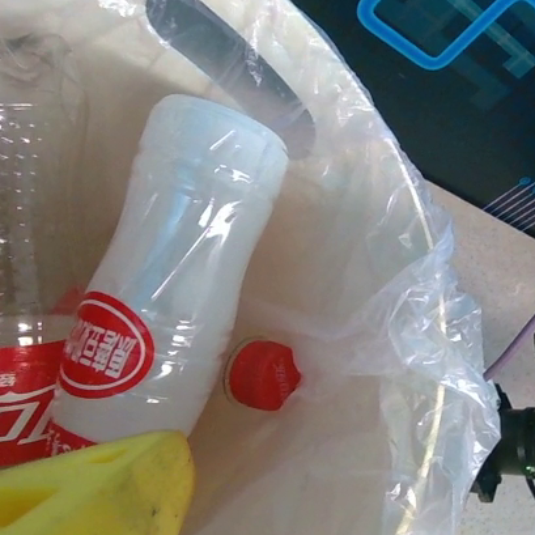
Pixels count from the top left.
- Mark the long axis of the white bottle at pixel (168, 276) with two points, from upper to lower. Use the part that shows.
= (234, 110) and (97, 459)
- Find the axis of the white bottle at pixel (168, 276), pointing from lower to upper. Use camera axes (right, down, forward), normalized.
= (0.32, -0.94, 0.13)
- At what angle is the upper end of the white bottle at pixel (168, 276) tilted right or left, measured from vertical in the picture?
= Right by 21°.
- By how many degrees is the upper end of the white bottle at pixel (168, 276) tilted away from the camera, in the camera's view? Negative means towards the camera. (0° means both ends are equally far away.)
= 4
